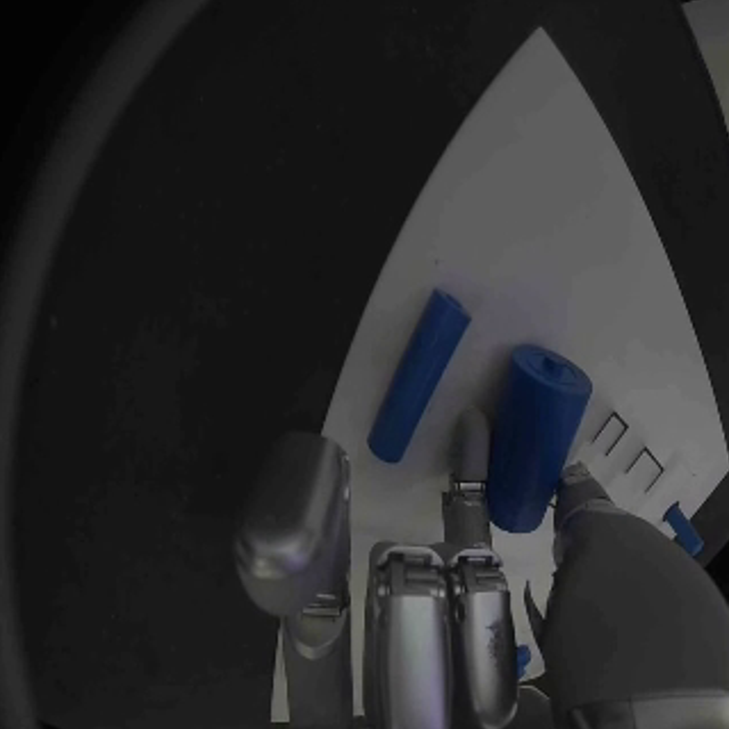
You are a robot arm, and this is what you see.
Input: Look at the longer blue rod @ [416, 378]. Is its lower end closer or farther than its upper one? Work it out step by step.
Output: Ends: lower [381, 460]; upper [454, 298]
Axis, upper to lower (right, down, forward): x=-0.40, y=0.86, z=0.32
Result: farther
